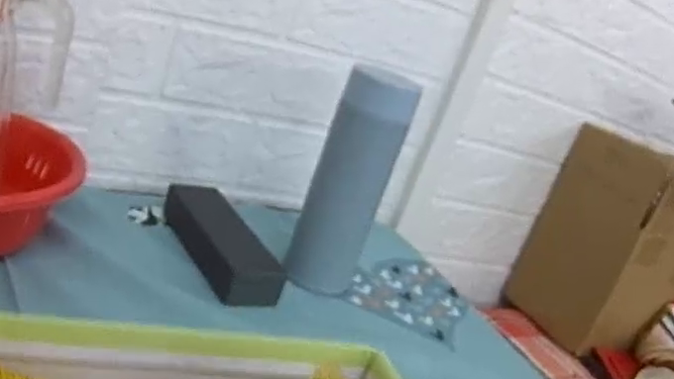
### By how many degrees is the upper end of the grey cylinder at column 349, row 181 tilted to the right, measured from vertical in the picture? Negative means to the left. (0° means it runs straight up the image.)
18

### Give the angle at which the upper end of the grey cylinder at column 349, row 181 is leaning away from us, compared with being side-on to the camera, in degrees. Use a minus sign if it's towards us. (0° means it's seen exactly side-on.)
-17

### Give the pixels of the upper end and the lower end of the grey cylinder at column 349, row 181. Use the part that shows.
column 386, row 71 and column 313, row 291

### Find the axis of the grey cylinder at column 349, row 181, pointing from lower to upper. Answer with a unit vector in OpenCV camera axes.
(0.29, -0.91, -0.30)

